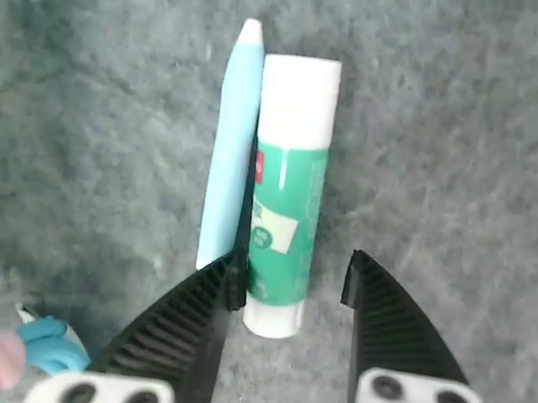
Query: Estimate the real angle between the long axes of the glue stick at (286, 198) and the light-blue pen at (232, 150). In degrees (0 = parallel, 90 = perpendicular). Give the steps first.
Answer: Ends: upper (302, 56); lower (271, 338)
Axis, lower to upper (right, down, forward): (0.09, -0.94, -0.34)
Other ends: upper (253, 19); lower (212, 271)
Other axis, lower to upper: (0.19, -0.93, -0.31)
Result: 6°
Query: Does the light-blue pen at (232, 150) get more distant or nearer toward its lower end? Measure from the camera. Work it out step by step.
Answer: Ends: lower (212, 271); upper (253, 19)
Axis, upper to lower (right, down, forward): (-0.19, 0.93, 0.31)
Result: more distant
